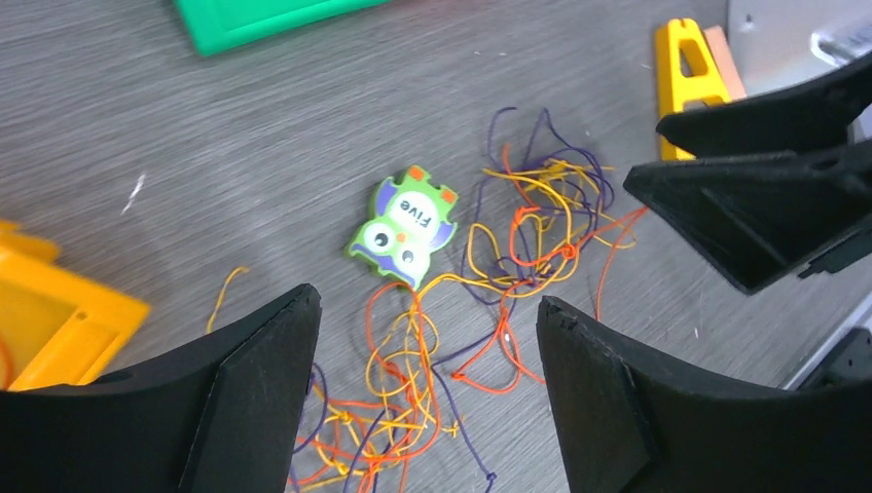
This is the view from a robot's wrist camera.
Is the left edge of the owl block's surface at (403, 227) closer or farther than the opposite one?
closer
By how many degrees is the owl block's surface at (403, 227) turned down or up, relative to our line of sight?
7° up
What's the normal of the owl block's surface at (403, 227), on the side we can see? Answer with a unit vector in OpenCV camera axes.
[0.38, -0.08, -0.92]
